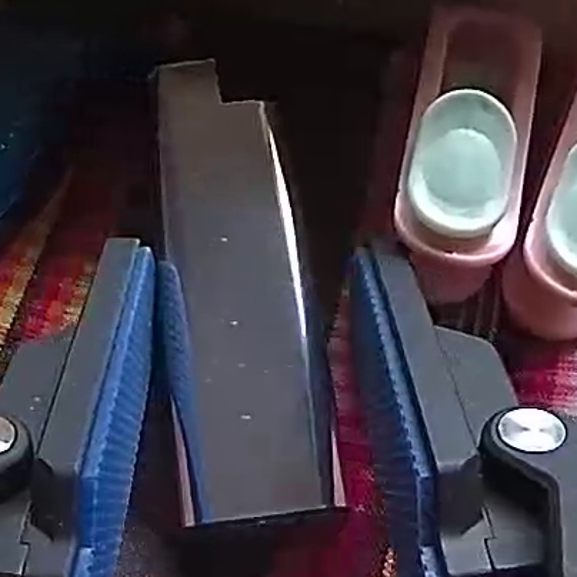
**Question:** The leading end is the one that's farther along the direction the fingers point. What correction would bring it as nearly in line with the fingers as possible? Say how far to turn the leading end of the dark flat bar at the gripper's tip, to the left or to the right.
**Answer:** turn it 7° right

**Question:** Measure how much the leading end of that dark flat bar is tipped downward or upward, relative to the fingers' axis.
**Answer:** 35° up

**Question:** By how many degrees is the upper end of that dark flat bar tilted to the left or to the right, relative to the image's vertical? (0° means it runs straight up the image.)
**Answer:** 6° left

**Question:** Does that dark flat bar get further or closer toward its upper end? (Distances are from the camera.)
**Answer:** further

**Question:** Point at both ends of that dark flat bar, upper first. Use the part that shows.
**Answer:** [215, 60] and [265, 530]

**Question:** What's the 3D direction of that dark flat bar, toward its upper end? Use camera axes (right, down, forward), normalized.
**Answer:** x=-0.12, y=-0.91, z=0.40

